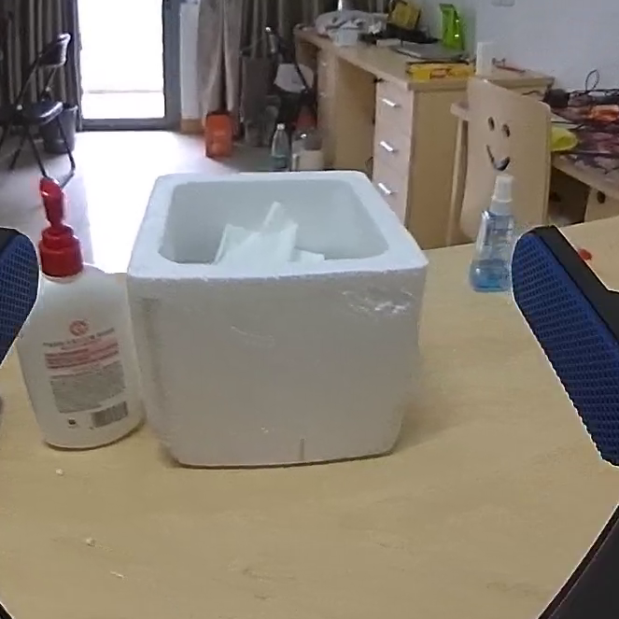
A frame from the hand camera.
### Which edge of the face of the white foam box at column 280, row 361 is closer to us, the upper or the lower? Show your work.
Normal (right, down, forward): x=0.15, y=0.54, z=-0.83
Result: Upper

